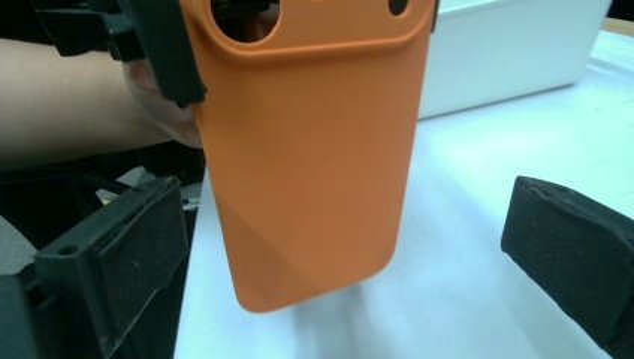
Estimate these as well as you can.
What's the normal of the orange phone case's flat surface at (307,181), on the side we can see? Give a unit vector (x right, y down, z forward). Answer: x=0.35, y=0.52, z=-0.78
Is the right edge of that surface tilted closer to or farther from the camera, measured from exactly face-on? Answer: Farther
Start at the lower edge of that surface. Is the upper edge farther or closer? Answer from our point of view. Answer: Closer
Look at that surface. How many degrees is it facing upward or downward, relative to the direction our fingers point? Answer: Down by 17 degrees
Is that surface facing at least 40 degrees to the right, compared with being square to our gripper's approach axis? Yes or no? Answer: No
